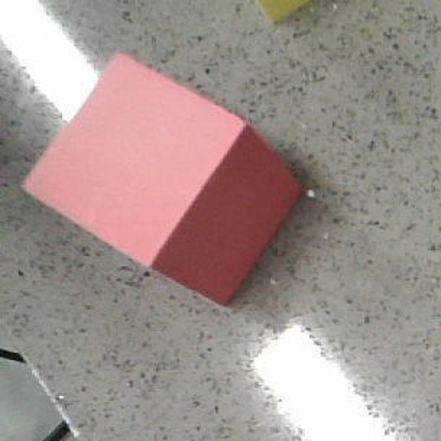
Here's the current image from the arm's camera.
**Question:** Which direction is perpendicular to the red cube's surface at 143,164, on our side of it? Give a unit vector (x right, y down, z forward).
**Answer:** (-0.42, -0.33, -0.85)

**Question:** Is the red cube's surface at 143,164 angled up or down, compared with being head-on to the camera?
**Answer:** up

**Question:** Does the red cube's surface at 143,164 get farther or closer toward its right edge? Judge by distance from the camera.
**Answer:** closer

